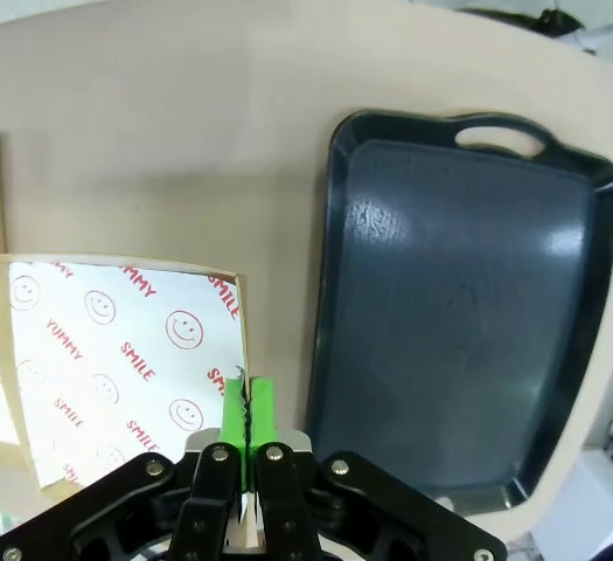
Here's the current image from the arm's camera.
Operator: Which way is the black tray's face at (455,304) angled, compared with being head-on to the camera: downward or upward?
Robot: down
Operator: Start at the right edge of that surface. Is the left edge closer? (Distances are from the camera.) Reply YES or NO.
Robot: YES
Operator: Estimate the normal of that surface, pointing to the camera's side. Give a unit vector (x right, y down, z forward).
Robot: [0.08, 0.29, -0.95]
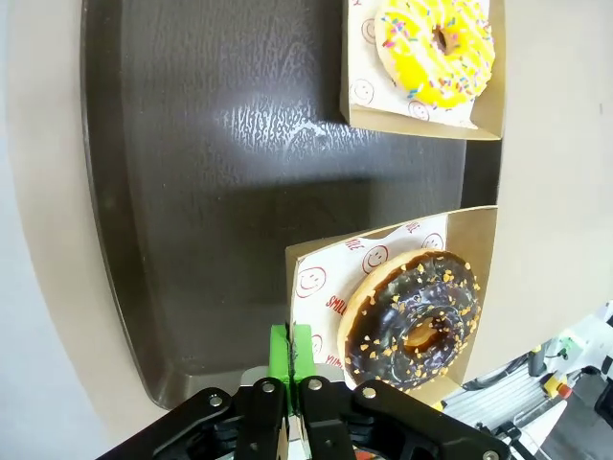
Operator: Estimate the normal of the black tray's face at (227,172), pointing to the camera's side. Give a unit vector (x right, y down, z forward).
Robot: [0.30, 0.31, -0.90]
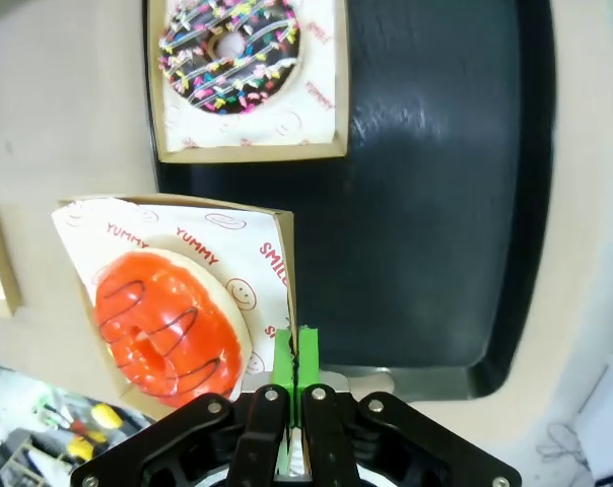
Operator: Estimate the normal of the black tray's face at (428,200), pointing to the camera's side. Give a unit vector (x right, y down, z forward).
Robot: [-0.14, 0.36, -0.92]
